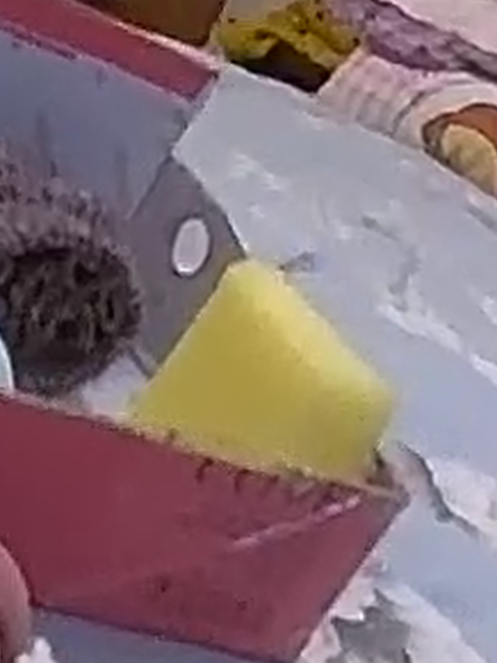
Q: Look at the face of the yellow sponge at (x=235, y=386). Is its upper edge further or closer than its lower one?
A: Further
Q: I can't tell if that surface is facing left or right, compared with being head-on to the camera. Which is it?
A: Left
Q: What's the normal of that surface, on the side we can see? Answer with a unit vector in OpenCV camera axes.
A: (-0.66, -0.34, -0.67)
